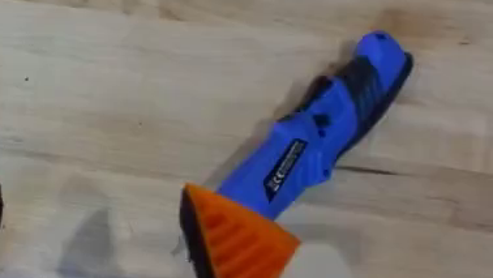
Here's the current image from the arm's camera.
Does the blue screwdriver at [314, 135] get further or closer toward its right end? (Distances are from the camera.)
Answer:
Further.
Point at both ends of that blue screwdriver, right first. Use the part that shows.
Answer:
[404, 46] and [238, 210]
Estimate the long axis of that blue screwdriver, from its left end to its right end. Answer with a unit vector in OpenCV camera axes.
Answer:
(0.65, -0.67, 0.36)
